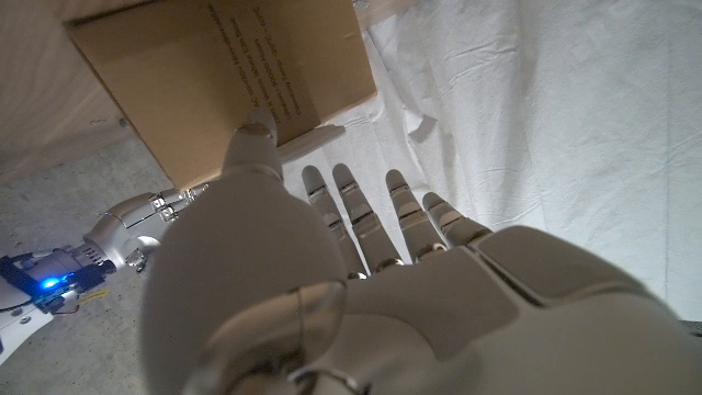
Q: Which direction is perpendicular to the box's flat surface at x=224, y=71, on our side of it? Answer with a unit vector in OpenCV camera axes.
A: x=0.40, y=0.23, z=-0.89
